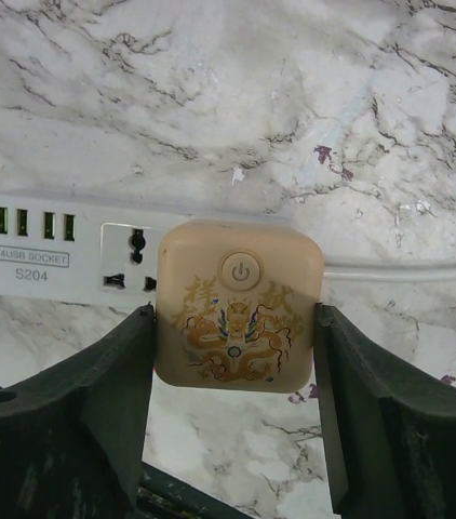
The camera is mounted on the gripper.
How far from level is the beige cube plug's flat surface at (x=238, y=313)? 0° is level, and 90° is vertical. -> 5°
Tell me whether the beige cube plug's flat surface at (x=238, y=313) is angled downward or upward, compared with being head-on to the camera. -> down
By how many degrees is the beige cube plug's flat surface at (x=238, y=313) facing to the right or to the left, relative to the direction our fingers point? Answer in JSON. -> {"direction": "right", "degrees": 6}
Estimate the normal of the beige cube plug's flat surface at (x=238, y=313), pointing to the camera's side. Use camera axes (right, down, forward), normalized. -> [-0.01, 0.13, -0.99]
